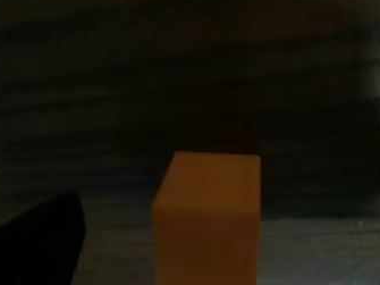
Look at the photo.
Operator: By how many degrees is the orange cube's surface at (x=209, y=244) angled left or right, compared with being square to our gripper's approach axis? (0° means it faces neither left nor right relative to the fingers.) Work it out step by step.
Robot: Normal (right, down, forward): (-0.18, 0.40, -0.90)
Fingers: (0.20, -0.59, 0.79)
Result: 2° right
